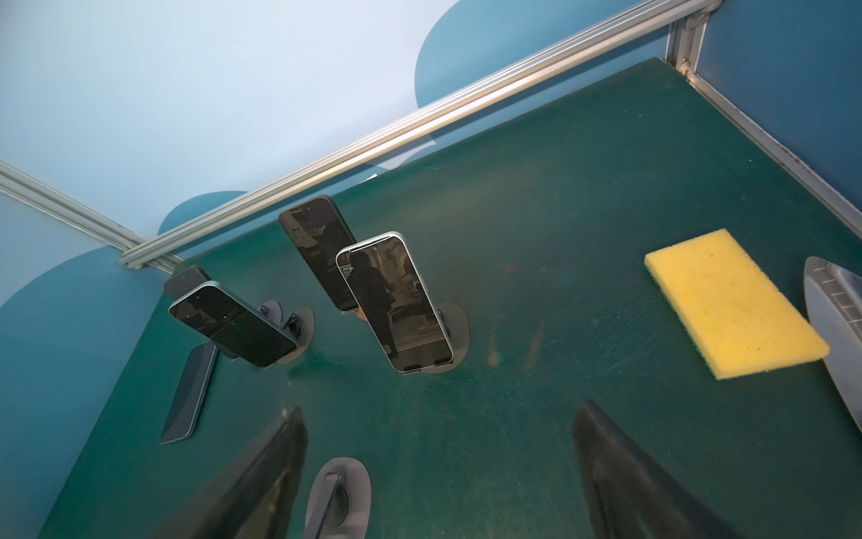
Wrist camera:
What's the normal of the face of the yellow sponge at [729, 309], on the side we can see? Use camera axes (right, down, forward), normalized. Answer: [-0.44, -0.47, -0.77]
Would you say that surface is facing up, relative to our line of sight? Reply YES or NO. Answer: YES
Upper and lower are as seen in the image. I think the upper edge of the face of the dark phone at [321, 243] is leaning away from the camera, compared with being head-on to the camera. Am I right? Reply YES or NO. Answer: NO
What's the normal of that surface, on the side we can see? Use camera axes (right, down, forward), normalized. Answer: [-0.04, 0.56, -0.83]
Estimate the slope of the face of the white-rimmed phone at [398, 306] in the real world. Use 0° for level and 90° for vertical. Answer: 62°.
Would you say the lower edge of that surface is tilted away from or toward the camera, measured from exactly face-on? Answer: Away.
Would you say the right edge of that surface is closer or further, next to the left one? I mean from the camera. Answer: Closer.
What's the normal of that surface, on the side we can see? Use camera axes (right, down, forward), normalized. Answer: [-0.11, 0.50, -0.86]
